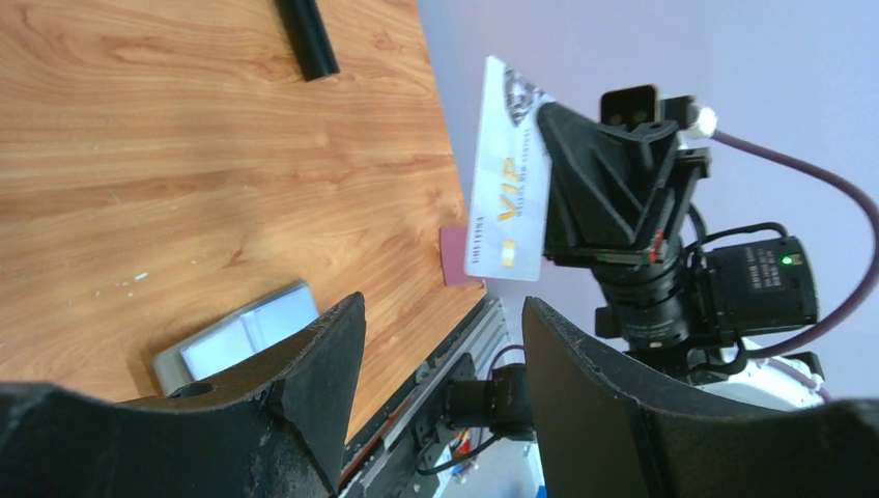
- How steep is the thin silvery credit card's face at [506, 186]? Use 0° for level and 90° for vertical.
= 23 degrees
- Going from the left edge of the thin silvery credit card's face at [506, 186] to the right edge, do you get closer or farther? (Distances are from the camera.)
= farther
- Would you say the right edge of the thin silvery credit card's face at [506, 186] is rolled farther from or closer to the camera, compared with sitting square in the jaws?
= farther
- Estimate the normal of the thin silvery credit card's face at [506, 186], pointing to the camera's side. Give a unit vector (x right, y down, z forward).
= (0.71, 0.06, -0.71)
